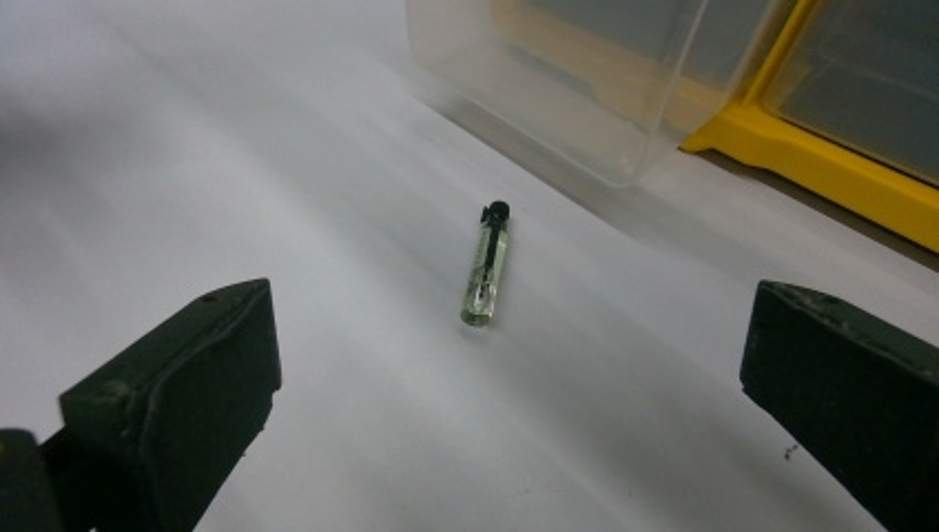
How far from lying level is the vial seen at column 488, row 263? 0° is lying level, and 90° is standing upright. 0°
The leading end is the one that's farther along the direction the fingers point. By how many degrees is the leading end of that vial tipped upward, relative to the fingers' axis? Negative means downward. 33
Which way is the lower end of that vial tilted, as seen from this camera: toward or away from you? toward me
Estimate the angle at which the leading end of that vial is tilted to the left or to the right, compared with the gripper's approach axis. to the right by 13°
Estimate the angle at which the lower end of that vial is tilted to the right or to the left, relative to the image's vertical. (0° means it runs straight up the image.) to the left by 12°
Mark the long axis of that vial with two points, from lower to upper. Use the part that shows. column 474, row 326 and column 501, row 200
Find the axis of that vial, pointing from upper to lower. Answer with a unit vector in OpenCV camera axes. [-0.19, 0.76, -0.62]
